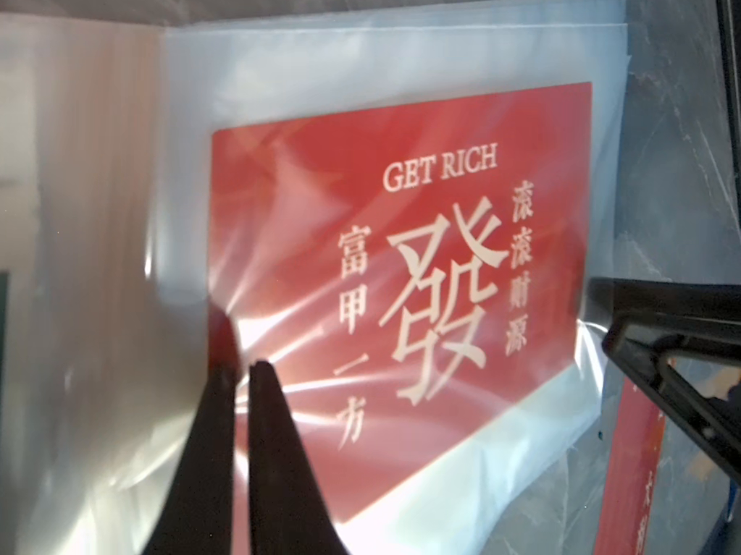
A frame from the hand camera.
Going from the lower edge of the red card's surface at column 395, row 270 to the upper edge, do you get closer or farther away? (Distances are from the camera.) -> Closer.
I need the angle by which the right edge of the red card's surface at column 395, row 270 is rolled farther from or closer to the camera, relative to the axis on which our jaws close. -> Farther by 30°.
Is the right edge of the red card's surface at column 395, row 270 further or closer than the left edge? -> Further.
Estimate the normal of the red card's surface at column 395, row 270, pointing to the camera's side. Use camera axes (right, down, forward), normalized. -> (0.69, 0.31, -0.65)
